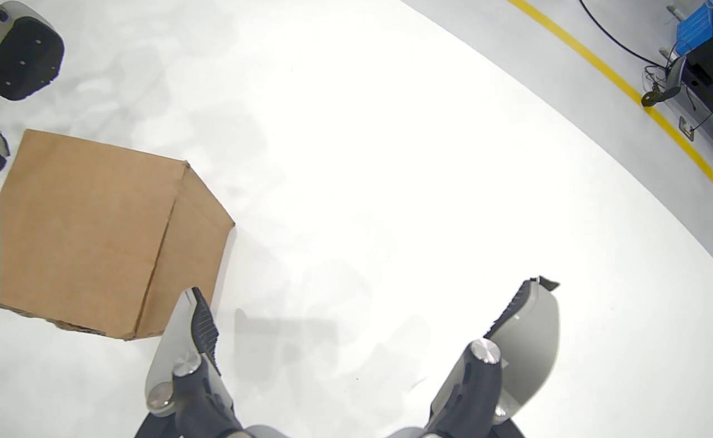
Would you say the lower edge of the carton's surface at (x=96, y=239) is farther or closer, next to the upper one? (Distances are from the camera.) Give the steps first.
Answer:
Normal (right, down, forward): x=0.17, y=-0.33, z=-0.93
Result: Closer.
